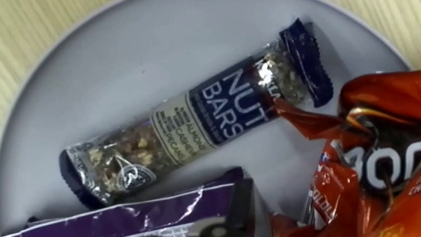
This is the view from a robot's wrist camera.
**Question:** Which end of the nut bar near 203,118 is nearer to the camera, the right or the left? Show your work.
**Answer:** Ends: left 73,193; right 321,51
Axis, right to left (right, down, forward): (-0.85, 0.50, 0.18)
Result: Right.

